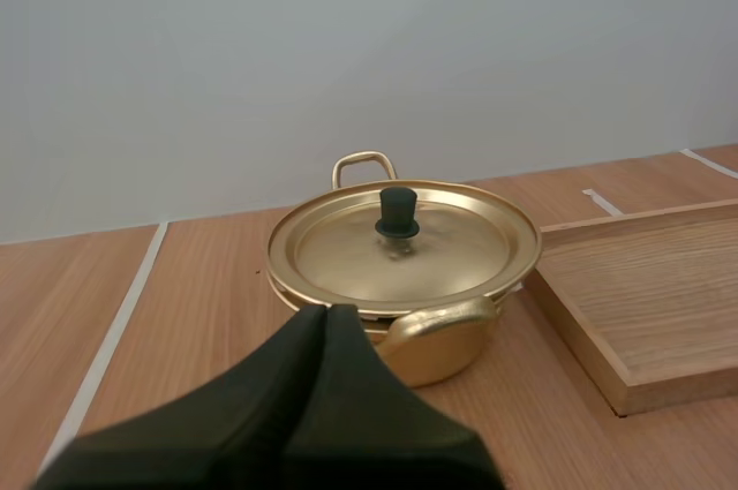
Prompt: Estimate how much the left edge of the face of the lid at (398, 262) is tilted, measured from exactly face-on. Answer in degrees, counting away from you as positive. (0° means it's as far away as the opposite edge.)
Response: 5

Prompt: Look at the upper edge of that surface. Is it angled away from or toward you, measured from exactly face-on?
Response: Away from me.

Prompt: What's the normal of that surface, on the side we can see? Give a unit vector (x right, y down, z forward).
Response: x=-0.09, y=-0.84, z=-0.54

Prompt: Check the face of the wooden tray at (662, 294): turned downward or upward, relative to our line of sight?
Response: Upward.

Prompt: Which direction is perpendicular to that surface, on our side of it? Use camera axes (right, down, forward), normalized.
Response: x=-0.08, y=-0.83, z=-0.56

